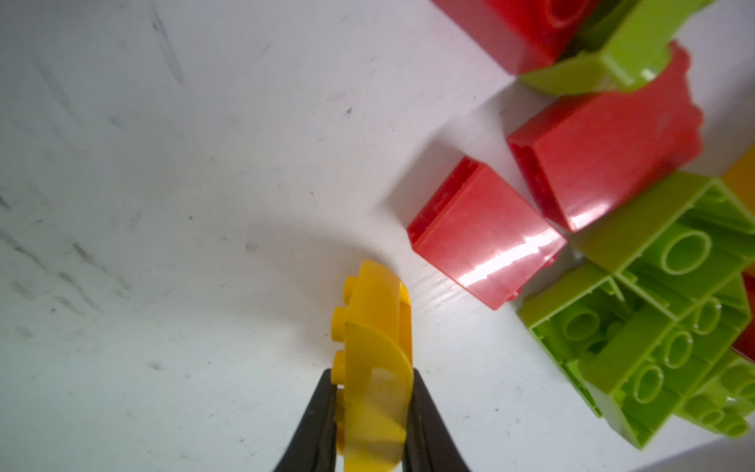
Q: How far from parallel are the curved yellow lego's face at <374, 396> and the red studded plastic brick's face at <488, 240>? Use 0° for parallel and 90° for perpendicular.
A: 5 deg
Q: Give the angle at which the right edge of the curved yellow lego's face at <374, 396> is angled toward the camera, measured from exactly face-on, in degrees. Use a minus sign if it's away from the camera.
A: 5
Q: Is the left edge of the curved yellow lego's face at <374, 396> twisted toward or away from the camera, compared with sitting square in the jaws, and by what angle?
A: 4 deg away
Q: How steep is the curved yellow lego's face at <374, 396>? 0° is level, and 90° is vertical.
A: 5 deg
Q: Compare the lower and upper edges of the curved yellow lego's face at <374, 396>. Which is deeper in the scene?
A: Lower
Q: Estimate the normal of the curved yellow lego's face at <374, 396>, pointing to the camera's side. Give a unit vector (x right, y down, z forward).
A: [-0.04, 0.35, -0.94]
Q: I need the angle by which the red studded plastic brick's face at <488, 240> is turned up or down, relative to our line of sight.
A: 27 deg down
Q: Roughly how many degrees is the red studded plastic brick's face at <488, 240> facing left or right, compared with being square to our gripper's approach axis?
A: 1 deg left
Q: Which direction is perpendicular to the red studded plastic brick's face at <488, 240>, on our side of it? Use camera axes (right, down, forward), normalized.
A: [0.02, 0.40, -0.91]
